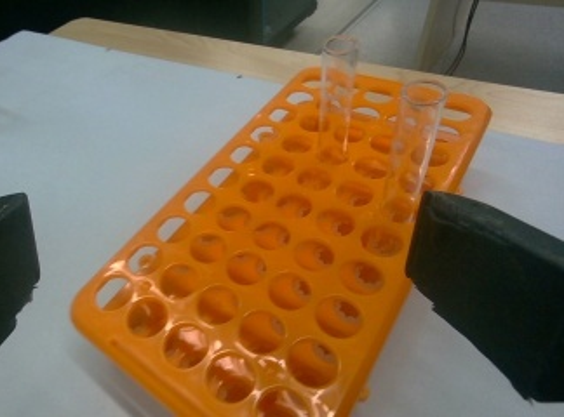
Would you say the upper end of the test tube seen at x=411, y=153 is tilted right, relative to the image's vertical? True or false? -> True
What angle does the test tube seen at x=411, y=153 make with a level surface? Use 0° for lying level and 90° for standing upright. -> 81°
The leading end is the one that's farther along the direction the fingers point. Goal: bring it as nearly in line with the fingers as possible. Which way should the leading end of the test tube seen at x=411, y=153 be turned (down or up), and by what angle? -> Turn it up by 55°
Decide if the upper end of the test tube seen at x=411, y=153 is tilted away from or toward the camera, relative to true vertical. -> Toward
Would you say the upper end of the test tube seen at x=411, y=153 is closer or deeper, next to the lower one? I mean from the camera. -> Closer
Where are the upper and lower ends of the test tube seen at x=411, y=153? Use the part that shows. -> x=426, y=81 and x=397, y=222
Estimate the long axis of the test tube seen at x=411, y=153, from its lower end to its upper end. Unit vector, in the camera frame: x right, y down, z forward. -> [-0.12, -0.57, -0.81]
